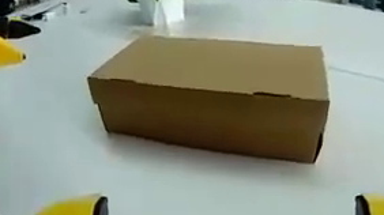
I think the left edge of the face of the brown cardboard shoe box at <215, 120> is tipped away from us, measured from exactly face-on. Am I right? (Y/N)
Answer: Y
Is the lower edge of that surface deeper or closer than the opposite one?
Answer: Deeper.
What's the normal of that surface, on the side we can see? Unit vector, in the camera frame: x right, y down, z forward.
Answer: x=-0.34, y=0.56, z=-0.75
